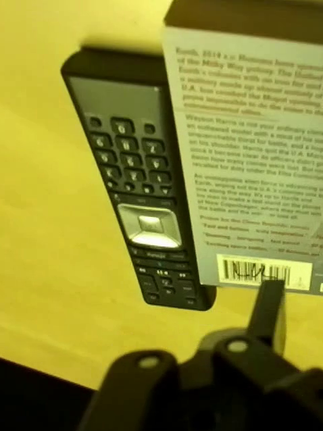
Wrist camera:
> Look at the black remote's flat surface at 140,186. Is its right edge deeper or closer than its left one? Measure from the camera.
closer
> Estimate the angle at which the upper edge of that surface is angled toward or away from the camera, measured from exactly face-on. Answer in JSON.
{"direction": "toward", "degrees": 47}
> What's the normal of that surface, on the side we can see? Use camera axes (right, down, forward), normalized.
[-0.30, 0.72, -0.62]
